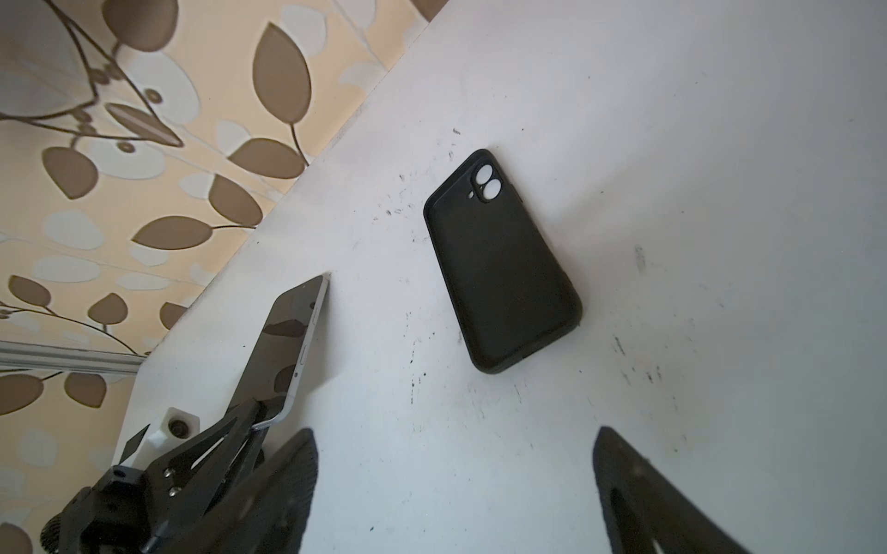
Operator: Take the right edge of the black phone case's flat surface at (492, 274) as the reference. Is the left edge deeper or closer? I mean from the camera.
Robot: deeper
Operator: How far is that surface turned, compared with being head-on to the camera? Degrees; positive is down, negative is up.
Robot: -21
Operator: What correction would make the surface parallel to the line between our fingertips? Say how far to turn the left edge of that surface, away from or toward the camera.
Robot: turn it toward the camera by 39 degrees
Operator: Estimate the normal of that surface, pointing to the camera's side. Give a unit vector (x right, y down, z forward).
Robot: x=-0.64, y=-0.30, z=-0.71
